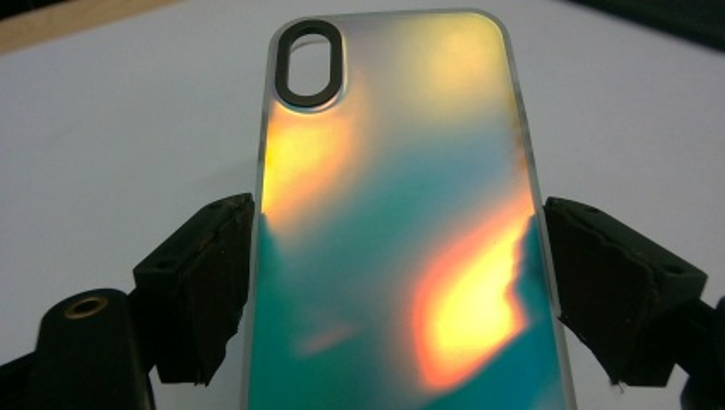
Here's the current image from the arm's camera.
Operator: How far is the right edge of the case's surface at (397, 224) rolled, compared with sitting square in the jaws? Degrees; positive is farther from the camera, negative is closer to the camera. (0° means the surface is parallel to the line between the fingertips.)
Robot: 0
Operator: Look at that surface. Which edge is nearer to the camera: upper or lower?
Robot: Lower
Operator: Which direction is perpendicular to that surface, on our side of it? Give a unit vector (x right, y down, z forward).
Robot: x=0.00, y=-0.28, z=-0.96
